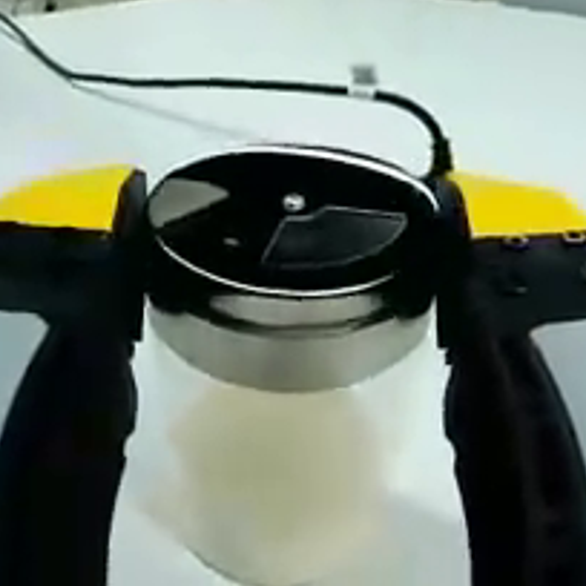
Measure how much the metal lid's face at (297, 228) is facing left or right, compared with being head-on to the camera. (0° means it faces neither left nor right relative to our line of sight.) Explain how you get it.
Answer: Normal (right, down, forward): [0.06, -0.67, -0.74]
Result: 5 degrees right
